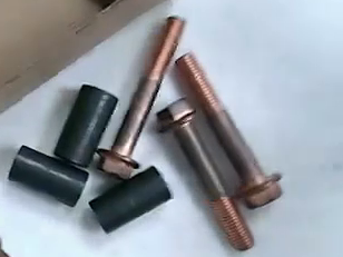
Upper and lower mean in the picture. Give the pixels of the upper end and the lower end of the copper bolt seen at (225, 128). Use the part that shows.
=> (183, 56) and (268, 202)
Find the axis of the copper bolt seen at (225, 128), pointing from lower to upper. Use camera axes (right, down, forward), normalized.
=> x=-0.49, y=-0.87, z=0.05
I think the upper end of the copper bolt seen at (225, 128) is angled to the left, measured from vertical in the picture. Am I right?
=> yep
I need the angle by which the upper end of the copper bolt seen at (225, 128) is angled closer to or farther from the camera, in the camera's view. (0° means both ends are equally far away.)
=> 0 degrees
